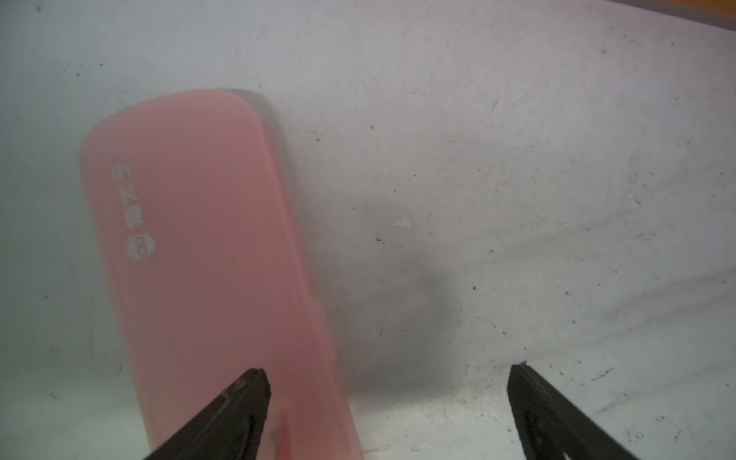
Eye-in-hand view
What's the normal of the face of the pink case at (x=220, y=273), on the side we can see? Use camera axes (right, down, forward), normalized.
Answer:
(0.08, -0.12, -0.99)
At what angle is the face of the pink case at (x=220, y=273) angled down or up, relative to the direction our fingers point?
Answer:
34 degrees up
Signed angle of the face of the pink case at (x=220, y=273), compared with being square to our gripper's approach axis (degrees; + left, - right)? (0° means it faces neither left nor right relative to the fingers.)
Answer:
-8
